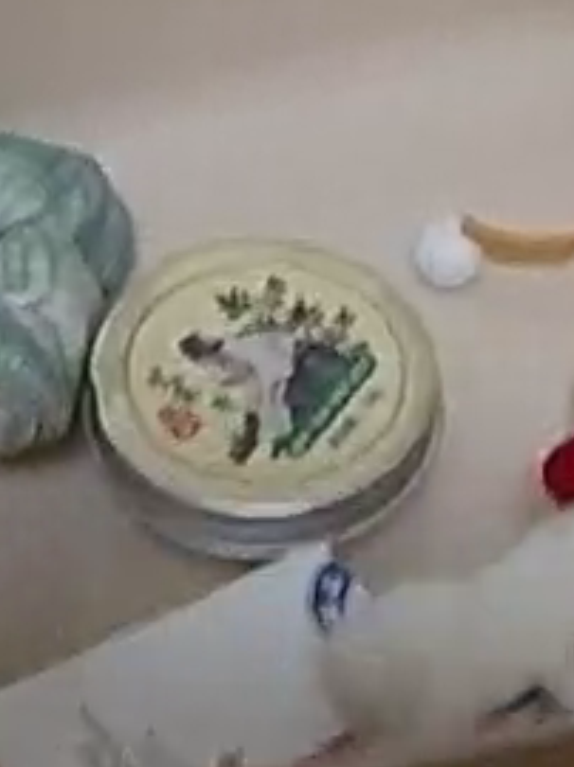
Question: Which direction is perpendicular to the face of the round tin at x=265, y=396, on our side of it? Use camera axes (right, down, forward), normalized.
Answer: (0.03, -0.59, -0.81)

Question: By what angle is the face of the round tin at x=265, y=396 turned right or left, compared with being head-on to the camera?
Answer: right by 1°

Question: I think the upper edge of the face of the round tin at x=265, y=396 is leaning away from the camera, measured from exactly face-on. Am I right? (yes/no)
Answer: yes

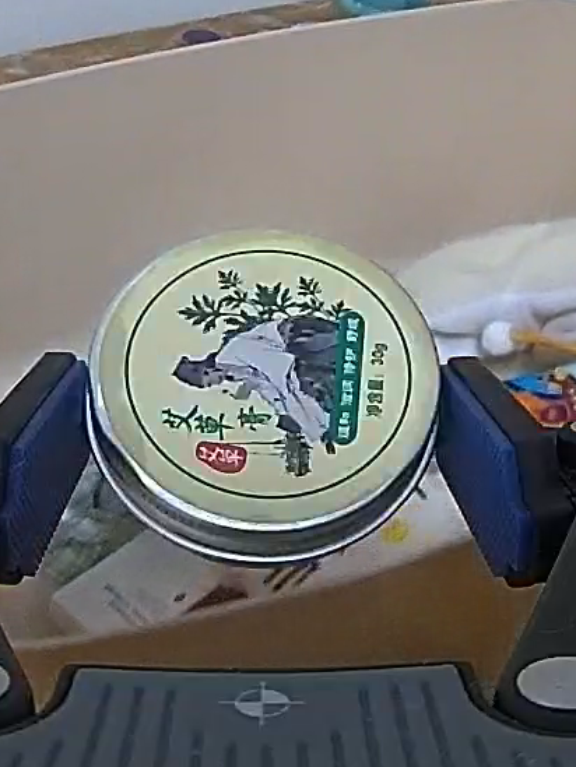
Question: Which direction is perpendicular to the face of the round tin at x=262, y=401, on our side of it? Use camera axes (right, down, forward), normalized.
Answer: (0.04, -0.50, -0.87)

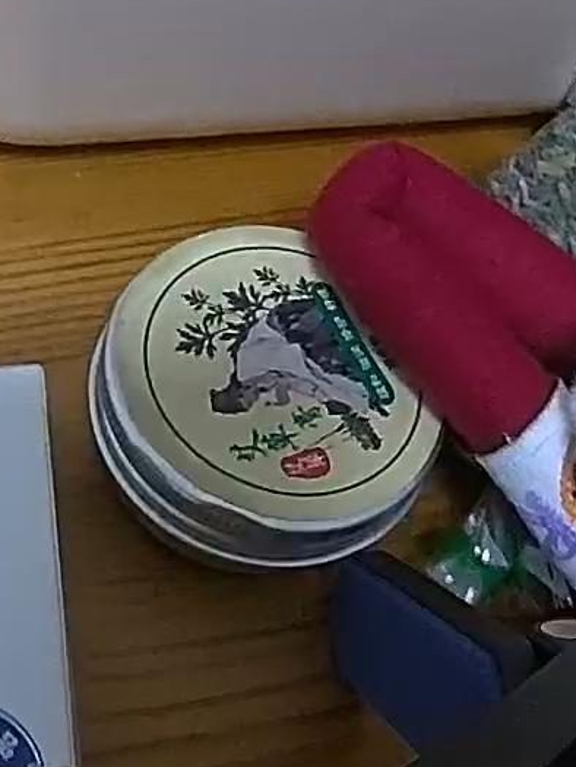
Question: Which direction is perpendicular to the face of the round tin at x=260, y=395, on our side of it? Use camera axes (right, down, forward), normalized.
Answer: (0.21, -0.47, -0.86)

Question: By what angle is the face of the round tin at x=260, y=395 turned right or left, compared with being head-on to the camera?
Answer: right by 12°

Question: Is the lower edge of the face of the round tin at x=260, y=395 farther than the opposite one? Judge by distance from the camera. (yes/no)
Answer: no

